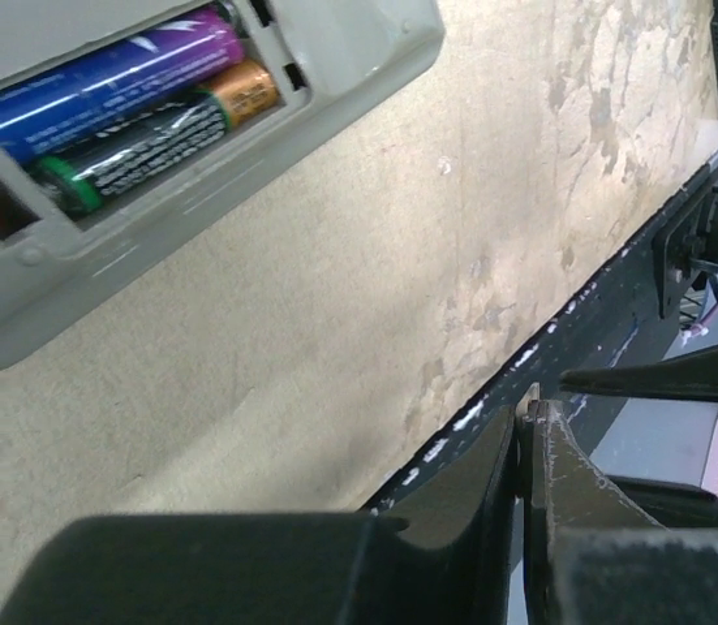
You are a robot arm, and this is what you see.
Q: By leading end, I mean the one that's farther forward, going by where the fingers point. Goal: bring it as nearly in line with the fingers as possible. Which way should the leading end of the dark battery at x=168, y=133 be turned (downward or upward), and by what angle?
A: 0 deg.
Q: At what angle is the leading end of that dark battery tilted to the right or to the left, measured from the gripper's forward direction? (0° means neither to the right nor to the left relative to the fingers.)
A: 26 deg right.
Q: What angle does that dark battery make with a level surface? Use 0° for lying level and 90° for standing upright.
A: 2 deg.
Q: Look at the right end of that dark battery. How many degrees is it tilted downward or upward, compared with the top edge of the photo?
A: 29 deg up.
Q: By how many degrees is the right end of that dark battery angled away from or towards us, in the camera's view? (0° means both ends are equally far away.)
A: 25 deg away.
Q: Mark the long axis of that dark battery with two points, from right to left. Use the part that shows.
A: x=270, y=77 and x=50, y=197
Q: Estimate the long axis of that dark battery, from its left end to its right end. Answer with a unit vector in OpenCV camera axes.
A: [0.62, -0.66, 0.42]
